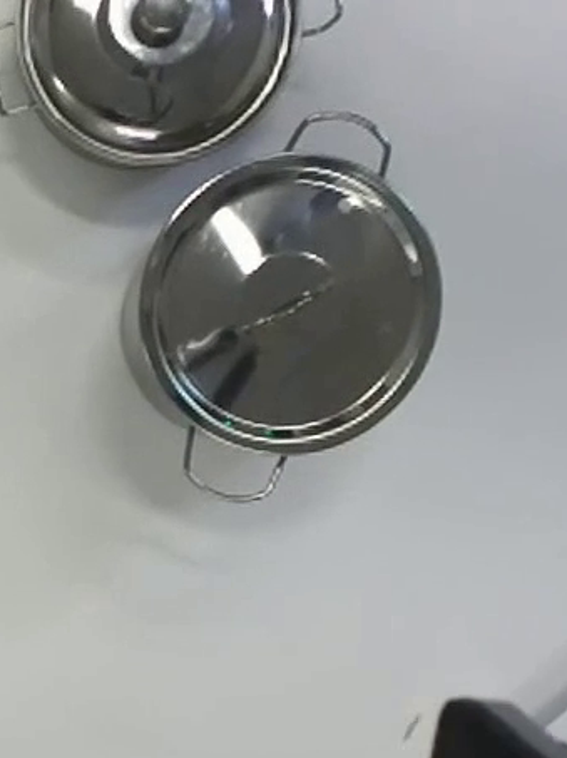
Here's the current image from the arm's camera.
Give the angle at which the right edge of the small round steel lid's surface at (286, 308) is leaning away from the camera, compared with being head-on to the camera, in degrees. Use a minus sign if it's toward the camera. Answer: 7
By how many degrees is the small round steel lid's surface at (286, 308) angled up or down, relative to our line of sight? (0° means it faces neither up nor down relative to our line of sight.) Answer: 8° up.
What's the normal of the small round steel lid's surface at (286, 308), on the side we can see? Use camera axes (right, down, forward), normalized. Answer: x=0.11, y=-0.09, z=-0.99
